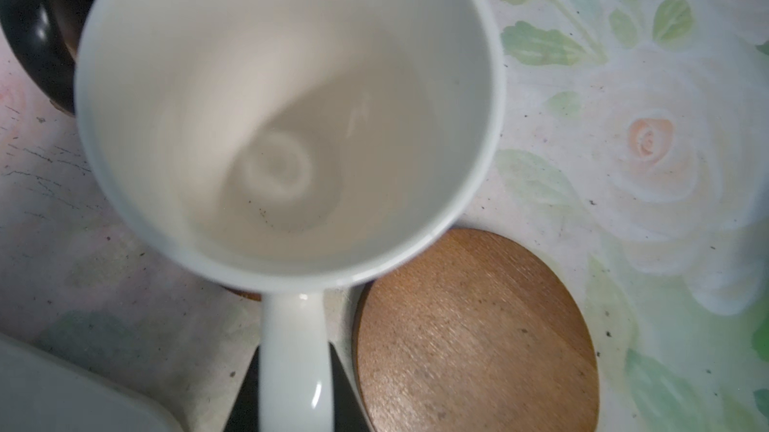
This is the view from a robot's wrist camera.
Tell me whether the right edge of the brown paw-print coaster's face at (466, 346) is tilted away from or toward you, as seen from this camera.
Away.
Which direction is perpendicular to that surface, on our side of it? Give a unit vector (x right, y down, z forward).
x=0.29, y=-0.07, z=-0.95
